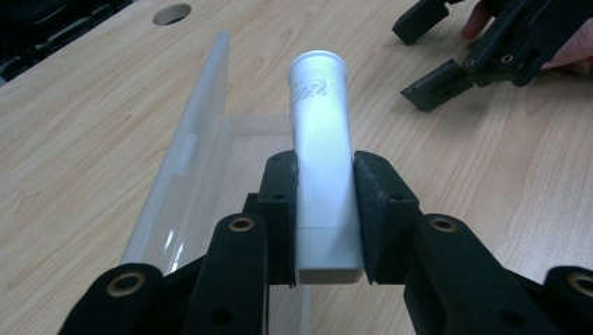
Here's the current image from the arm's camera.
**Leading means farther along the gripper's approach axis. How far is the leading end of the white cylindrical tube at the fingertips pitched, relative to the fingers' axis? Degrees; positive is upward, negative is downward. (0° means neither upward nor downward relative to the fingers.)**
44

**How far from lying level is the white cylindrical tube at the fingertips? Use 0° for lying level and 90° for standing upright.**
7 degrees

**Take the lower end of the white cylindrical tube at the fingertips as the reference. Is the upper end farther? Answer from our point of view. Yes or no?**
yes

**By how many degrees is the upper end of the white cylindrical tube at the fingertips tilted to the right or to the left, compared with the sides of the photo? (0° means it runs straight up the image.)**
left by 4 degrees

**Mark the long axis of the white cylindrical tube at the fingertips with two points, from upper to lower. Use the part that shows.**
315,50 and 332,283

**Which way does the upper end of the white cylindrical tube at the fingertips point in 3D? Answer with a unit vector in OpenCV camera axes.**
[-0.02, -0.88, 0.47]

